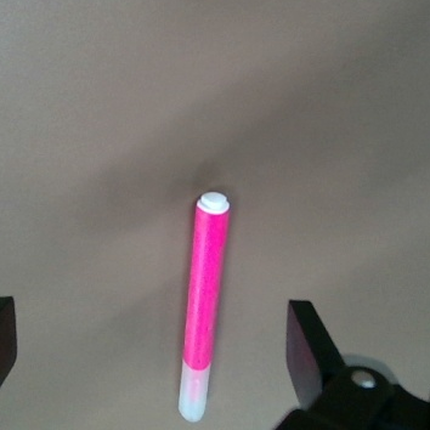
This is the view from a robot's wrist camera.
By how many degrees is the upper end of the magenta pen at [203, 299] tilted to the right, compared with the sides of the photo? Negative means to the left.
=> 6
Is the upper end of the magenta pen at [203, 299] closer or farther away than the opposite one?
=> Closer
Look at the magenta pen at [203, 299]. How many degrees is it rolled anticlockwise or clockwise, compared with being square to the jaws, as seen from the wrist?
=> Clockwise by 5 deg
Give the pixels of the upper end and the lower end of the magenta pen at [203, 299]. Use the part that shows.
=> [214, 192] and [190, 421]
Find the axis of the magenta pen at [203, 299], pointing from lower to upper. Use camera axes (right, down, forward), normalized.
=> [0.10, -0.87, -0.48]
